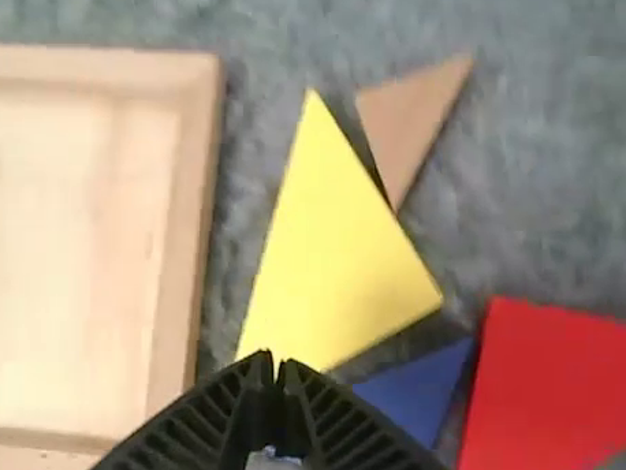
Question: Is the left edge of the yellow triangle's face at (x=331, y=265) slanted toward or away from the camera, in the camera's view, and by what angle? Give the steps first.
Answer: Normal (right, down, forward): [-0.16, -0.16, -0.97]
Result: Away by 8 degrees

